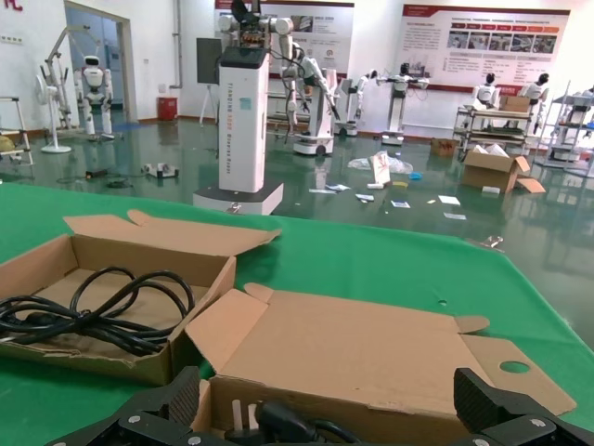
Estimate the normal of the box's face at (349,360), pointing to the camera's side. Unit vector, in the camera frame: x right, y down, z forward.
x=0.12, y=-0.98, z=-0.14
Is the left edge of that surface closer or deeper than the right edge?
closer
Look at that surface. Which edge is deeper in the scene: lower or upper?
the upper edge
